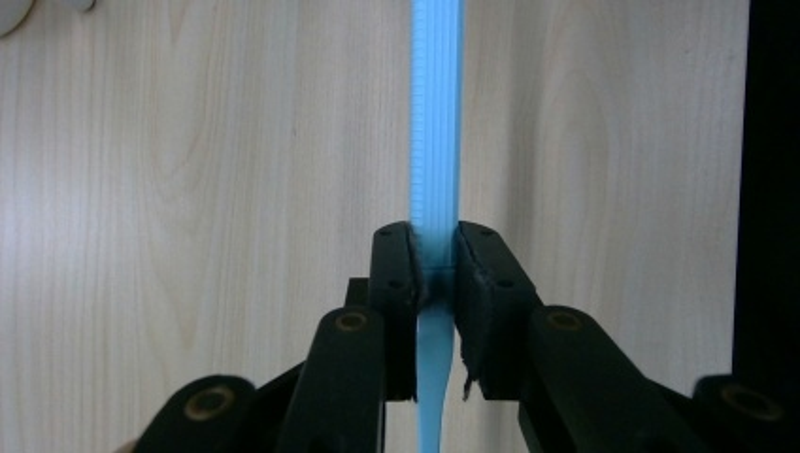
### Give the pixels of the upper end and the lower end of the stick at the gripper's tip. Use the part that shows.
(436, 0) and (434, 452)

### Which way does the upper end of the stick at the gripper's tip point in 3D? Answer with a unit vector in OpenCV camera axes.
x=-0.01, y=-0.98, z=-0.19

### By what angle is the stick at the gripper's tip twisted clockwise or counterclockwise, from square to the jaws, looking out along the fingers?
1° CCW

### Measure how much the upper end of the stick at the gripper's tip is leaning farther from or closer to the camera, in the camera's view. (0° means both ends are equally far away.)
14° closer

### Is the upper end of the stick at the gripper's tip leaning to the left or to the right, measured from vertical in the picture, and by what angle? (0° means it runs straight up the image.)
0°

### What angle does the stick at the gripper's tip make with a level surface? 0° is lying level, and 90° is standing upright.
10°

